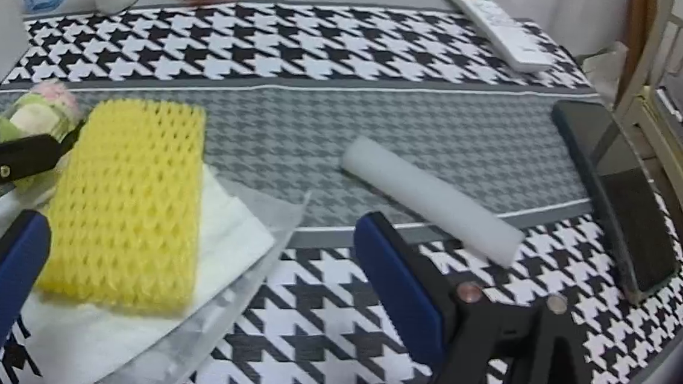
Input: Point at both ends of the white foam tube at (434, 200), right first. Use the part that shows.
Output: (518, 252) and (347, 149)
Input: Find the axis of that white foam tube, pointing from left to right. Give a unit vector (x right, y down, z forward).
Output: (0.83, 0.52, -0.19)
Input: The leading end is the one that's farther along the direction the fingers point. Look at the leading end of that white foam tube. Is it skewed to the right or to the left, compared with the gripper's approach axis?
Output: Left
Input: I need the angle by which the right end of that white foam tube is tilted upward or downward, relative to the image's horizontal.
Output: 31 degrees down
